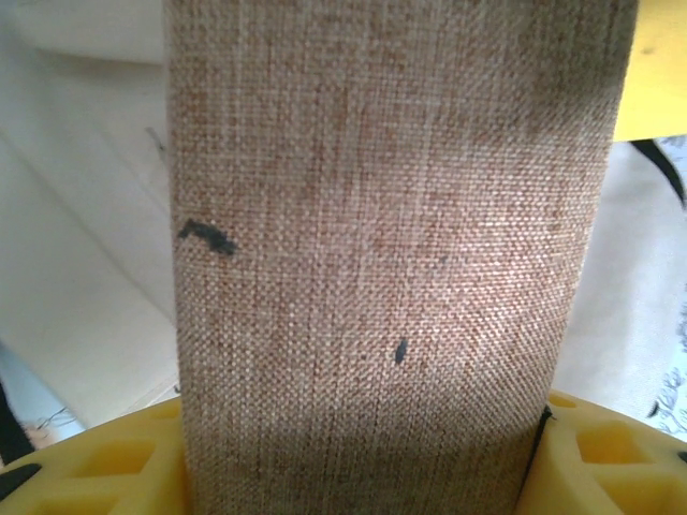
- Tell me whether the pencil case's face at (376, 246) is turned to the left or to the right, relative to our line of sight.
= right
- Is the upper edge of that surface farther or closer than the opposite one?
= closer
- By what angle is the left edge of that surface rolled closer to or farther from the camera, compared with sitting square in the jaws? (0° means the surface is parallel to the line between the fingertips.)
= closer by 7 deg
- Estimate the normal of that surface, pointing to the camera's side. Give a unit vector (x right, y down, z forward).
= x=0.10, y=0.23, z=-0.97
